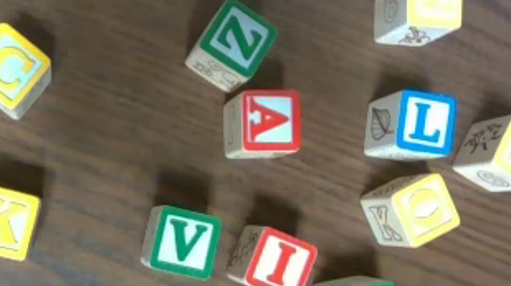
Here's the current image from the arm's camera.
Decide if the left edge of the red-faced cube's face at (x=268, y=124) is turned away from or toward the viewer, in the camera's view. Toward.
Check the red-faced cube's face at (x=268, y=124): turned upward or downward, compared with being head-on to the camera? Up.
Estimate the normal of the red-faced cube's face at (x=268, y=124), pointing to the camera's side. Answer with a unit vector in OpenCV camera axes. x=0.33, y=-0.14, z=-0.93
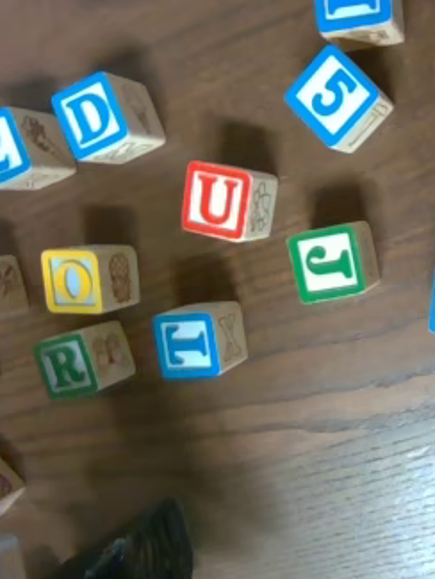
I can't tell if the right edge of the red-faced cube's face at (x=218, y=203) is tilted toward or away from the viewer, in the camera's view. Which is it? Toward.
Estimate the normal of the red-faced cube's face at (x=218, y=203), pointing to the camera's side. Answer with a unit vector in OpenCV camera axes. x=-0.48, y=0.15, z=-0.86
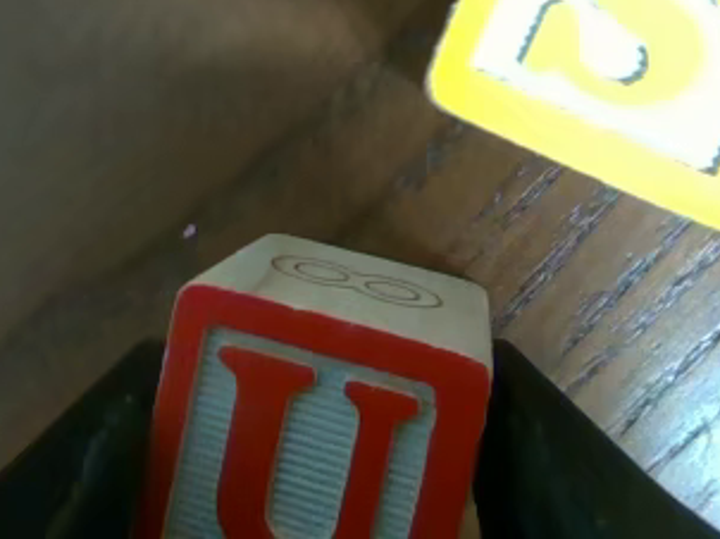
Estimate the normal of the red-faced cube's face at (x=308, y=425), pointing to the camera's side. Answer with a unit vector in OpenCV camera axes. x=-0.07, y=0.18, z=-0.98
